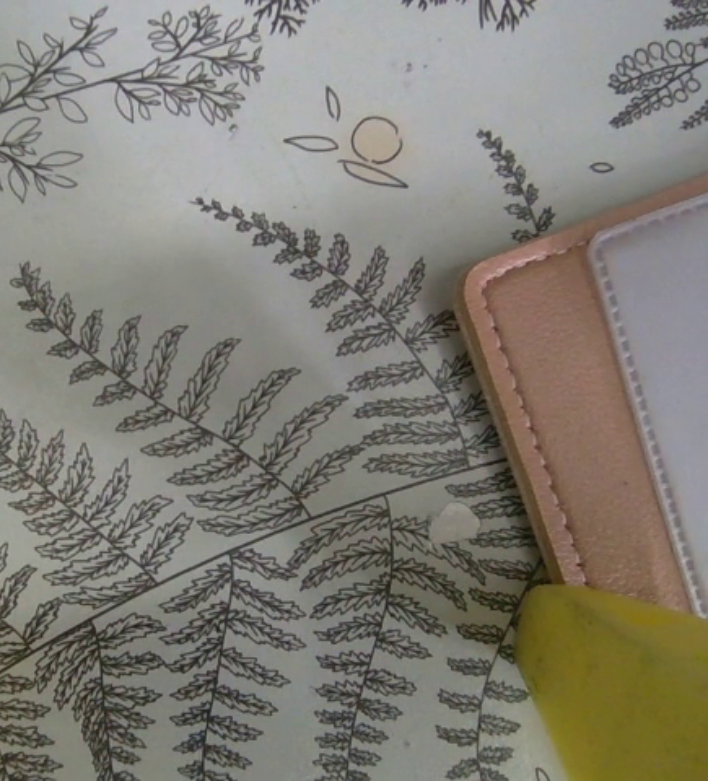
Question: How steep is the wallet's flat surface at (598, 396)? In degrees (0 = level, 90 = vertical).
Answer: 2 degrees

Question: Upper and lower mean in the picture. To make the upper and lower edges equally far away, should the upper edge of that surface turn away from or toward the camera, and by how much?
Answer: turn it 1 degree toward the camera

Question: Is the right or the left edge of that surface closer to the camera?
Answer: left

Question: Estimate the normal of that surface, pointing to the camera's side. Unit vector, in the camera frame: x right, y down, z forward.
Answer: x=0.25, y=-0.03, z=-0.97

